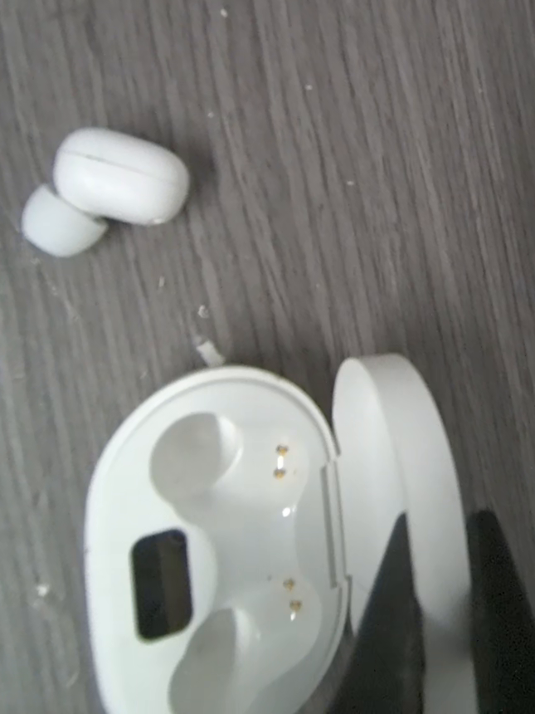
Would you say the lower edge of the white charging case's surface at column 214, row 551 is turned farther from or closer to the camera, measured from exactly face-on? farther
